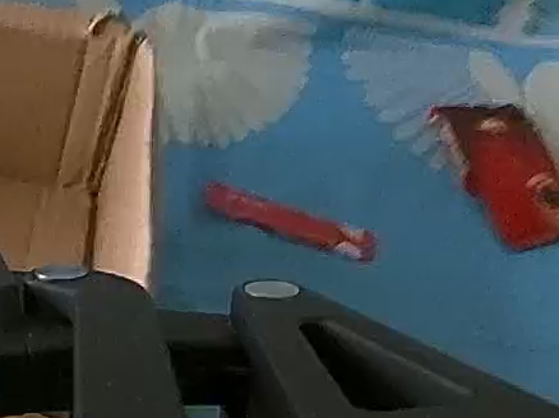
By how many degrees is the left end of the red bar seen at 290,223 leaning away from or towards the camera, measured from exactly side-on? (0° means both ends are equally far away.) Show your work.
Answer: Ends: left 203,194; right 376,252
Axis, right to left (right, down, forward): (-0.94, -0.32, -0.07)
Result: 5 deg towards
